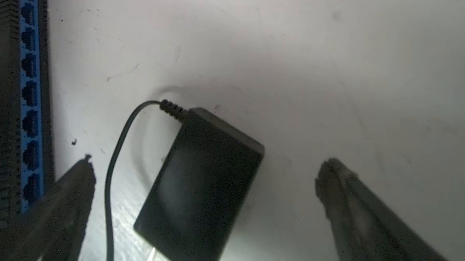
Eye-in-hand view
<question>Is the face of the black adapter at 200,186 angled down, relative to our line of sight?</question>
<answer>Yep.</answer>
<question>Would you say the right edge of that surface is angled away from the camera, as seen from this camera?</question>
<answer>Nope.</answer>
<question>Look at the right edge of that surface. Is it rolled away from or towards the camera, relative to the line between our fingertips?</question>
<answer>Towards.</answer>
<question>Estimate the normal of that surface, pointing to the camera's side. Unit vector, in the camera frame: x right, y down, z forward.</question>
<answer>[-0.14, 0.11, -0.99]</answer>
